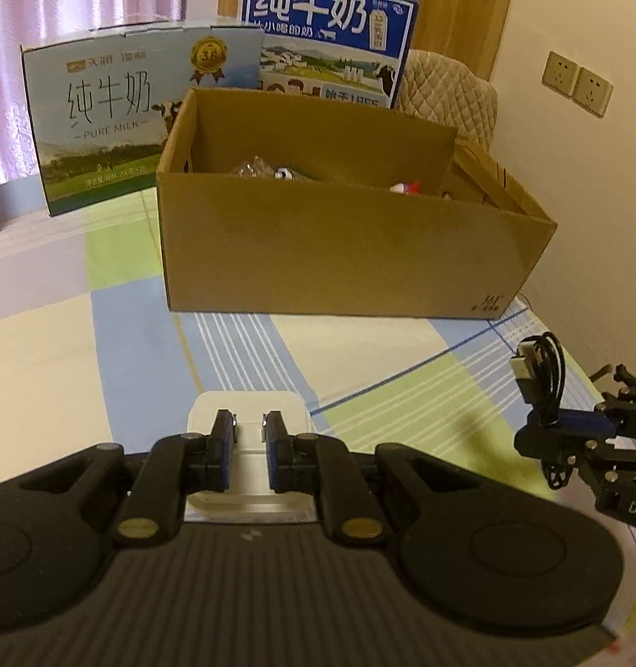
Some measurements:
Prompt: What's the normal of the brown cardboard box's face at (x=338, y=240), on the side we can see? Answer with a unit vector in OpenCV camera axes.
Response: x=0.15, y=0.79, z=-0.59

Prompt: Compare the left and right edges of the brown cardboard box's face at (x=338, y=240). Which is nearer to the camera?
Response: the left edge

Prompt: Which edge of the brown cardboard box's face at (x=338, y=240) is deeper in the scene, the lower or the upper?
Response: the lower edge

